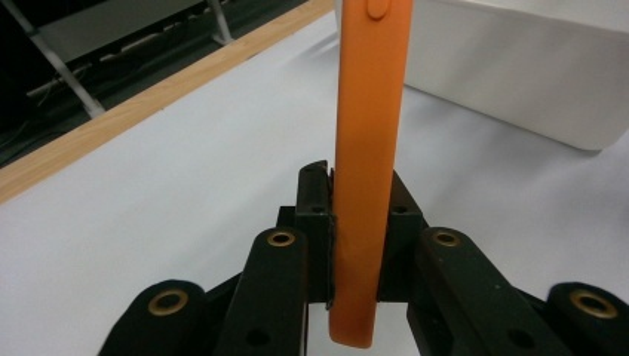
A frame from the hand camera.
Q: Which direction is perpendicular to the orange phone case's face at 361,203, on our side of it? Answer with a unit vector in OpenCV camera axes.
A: x=-0.13, y=0.34, z=-0.93
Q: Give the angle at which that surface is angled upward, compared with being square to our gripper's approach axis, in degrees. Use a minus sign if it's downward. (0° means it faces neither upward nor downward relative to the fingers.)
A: -3
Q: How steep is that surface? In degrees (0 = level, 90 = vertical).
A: 60°
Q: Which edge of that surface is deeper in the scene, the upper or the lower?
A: The lower edge
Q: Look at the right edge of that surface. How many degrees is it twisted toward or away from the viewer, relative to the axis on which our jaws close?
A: 8° toward the viewer
